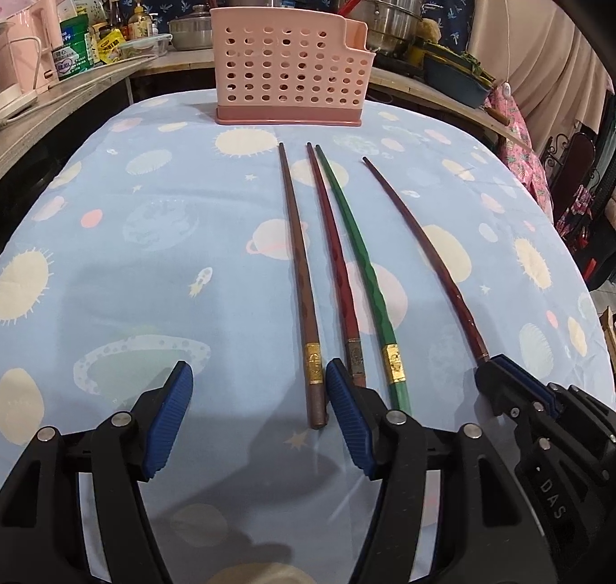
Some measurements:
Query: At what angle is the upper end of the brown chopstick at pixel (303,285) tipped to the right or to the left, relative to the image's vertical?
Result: left by 8 deg
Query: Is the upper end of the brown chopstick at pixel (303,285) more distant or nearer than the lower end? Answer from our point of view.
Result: more distant
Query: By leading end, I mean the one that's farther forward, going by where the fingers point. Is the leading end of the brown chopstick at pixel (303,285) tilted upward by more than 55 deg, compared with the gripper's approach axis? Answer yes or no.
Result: no
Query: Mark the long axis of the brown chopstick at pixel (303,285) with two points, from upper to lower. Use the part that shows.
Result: (280,143) and (318,428)
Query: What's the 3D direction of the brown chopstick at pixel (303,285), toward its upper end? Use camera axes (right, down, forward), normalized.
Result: x=-0.12, y=-0.83, z=0.54
